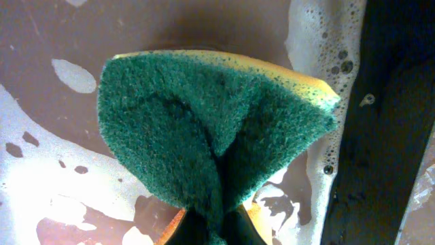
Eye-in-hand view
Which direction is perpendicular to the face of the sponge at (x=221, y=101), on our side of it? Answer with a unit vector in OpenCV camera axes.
x=-0.13, y=0.24, z=-0.96
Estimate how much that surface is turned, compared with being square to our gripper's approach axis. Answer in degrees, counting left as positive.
7
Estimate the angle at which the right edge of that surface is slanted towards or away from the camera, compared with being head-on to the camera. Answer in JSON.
{"direction": "towards", "degrees": 6}
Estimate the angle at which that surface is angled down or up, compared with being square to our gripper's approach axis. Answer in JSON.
{"direction": "up", "degrees": 12}
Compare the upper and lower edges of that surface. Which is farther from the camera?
lower
